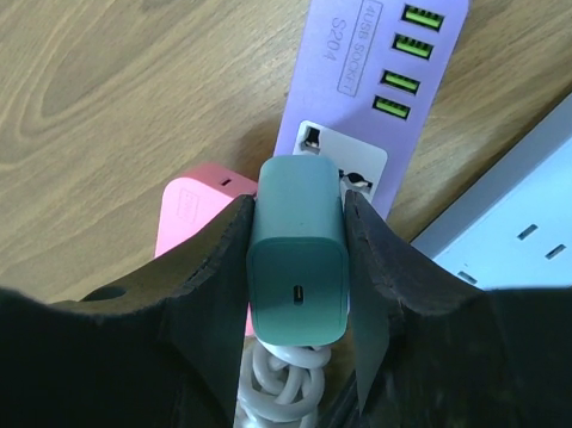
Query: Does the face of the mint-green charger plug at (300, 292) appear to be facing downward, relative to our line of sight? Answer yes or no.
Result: yes
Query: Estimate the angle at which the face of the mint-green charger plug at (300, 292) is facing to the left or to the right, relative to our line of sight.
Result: 2 deg to the left
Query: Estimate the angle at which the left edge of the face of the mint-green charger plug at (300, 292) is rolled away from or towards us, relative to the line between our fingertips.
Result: 0 deg
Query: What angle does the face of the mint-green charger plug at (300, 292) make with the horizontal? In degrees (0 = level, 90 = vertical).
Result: 19 deg
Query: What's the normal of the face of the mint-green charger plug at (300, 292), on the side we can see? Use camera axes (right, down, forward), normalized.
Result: x=-0.06, y=0.55, z=-0.83
